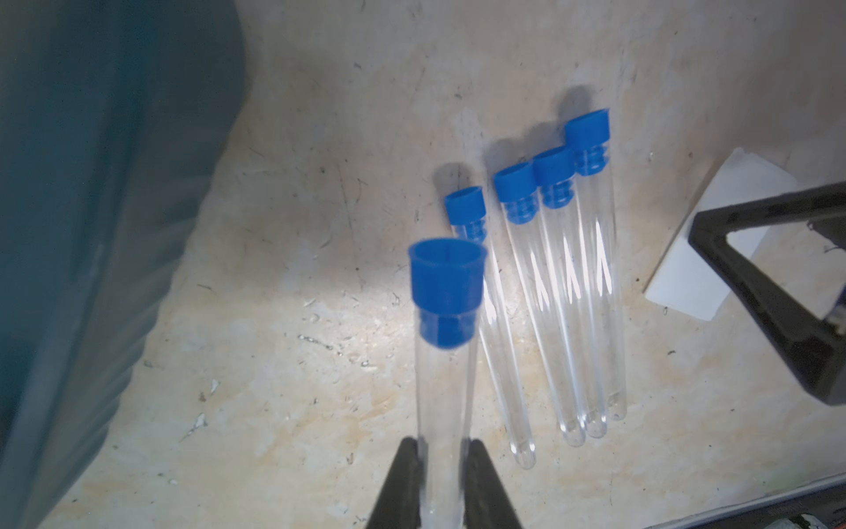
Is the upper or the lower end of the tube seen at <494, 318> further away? Lower
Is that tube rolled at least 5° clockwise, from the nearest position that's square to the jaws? No
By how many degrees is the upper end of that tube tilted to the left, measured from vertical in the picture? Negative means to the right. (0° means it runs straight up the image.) 11
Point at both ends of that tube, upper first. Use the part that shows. <469, 187> and <524, 469>
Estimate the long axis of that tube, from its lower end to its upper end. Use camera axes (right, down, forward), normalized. (-0.27, -0.89, -0.38)
